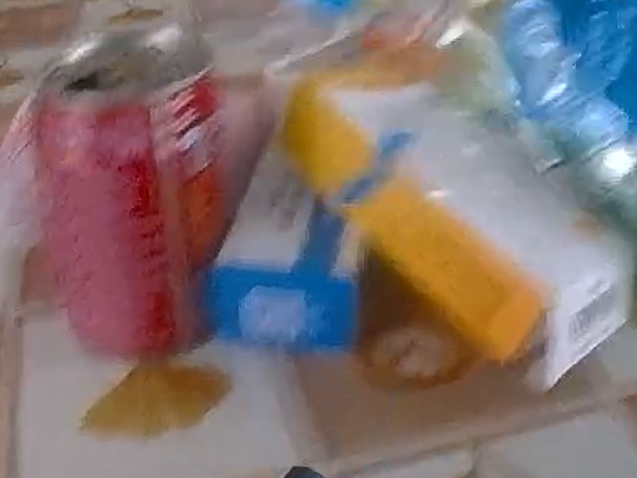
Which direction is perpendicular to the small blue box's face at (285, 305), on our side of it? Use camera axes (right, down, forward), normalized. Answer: x=-0.11, y=0.51, z=-0.85
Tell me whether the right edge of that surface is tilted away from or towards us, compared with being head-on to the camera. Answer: towards us
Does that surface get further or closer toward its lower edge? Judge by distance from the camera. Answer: further
